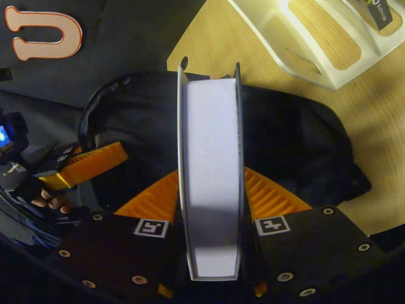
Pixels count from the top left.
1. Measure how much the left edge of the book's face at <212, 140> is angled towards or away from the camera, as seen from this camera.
5° away
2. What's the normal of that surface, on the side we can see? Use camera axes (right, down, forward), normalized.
(-0.14, 0.08, -0.99)
